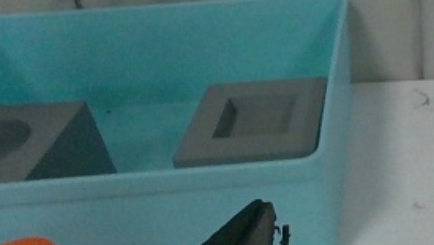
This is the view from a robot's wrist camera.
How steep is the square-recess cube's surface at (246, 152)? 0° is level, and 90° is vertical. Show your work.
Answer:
Normal (right, down, forward): (-0.23, -0.80, -0.56)
Up: (-0.22, -0.80, -0.55)
Result: 1°
